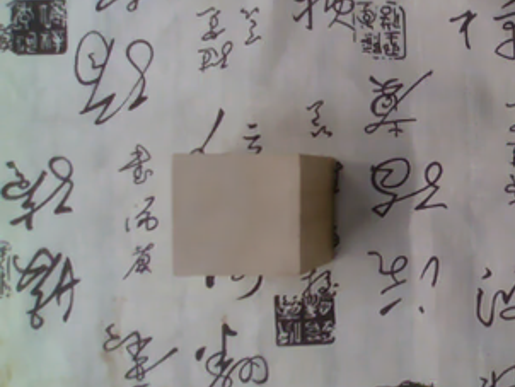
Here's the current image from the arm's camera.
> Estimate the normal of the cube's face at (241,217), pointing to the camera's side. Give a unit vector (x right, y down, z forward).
x=-0.32, y=0.00, z=-0.95
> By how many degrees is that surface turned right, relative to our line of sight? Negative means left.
-20
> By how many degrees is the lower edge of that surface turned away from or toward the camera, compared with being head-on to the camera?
2 degrees away
